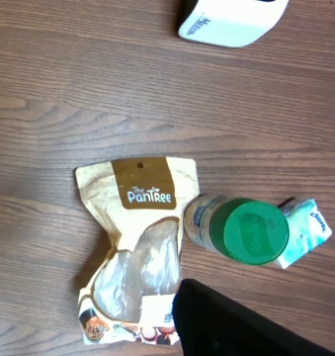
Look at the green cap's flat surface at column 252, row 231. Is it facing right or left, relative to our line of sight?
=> Right.
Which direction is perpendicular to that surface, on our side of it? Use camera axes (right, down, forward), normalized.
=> x=0.39, y=0.02, z=-0.92
